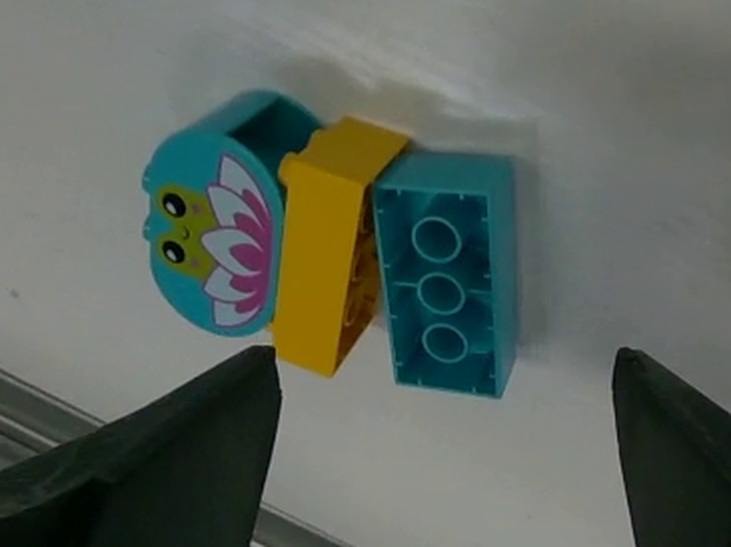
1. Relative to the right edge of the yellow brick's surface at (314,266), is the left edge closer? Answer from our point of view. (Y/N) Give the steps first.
Normal (right, down, forward): x=-0.36, y=0.50, z=-0.79
Result: N
